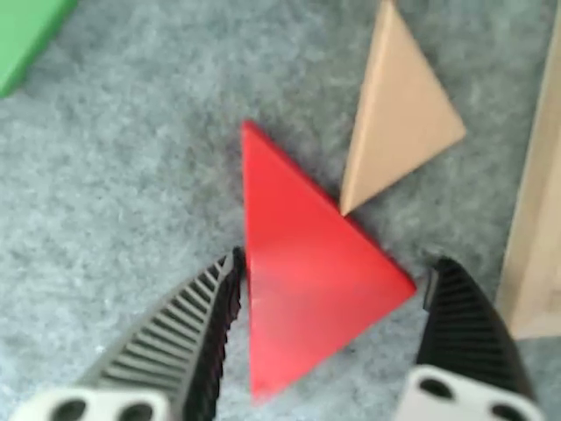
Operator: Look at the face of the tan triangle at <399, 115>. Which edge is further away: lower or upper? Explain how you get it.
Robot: Normal (right, down, forward): [0.03, 0.50, -0.87]
Result: Lower.
